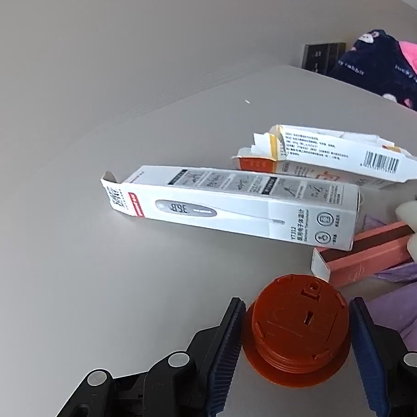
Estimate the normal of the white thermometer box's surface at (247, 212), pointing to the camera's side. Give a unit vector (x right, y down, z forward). [-0.44, 0.52, -0.73]
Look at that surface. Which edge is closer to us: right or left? Right
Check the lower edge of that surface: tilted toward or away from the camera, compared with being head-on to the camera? Away
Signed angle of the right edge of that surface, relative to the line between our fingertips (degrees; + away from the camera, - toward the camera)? -12
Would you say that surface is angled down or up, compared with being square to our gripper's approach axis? Down
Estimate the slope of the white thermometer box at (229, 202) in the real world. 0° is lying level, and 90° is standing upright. 7°
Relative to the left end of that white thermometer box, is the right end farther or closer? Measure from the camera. Closer
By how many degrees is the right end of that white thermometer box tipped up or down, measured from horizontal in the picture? 8° down
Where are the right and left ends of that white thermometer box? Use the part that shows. (357, 223) and (102, 186)
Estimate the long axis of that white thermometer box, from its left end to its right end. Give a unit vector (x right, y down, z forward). [0.89, 0.14, -0.44]
